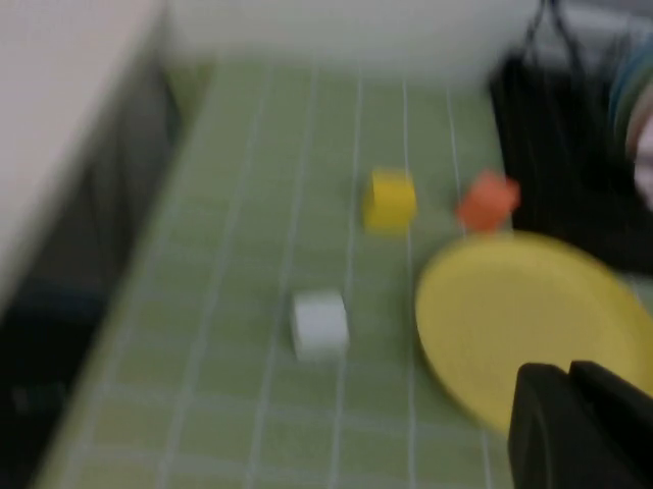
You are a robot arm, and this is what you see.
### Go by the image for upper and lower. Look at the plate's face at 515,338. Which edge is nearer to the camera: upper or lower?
lower

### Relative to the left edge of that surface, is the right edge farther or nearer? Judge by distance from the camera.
farther

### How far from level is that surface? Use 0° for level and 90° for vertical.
2°

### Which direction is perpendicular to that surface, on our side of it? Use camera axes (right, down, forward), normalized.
x=0.15, y=-0.68, z=-0.72

